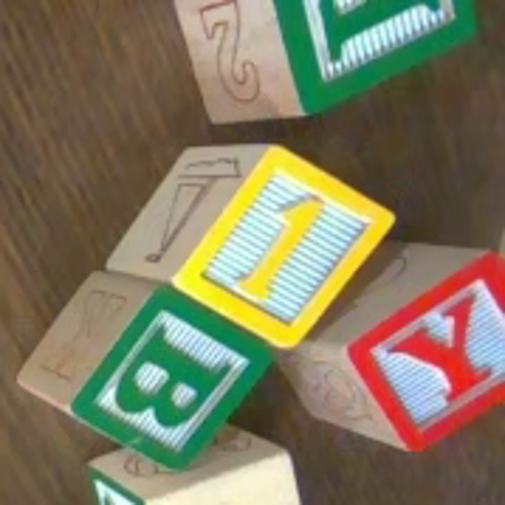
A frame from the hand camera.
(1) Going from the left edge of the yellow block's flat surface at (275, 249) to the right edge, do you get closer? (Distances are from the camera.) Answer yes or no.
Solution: No
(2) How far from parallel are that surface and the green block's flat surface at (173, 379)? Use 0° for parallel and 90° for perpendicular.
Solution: 2 degrees
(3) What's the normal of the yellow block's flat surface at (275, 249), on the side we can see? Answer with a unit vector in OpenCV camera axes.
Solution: (0.51, 0.11, -0.85)
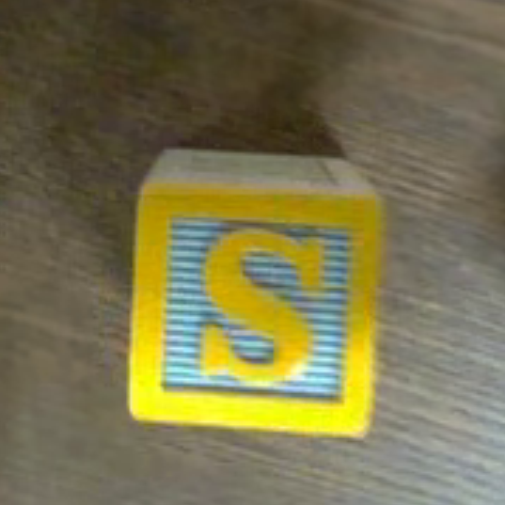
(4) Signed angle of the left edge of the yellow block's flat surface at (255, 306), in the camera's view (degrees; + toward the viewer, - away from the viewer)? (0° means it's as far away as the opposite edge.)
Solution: 2
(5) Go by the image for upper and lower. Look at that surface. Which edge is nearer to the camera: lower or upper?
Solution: The upper edge
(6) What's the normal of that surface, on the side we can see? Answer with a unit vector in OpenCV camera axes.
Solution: (0.04, 0.27, -0.96)
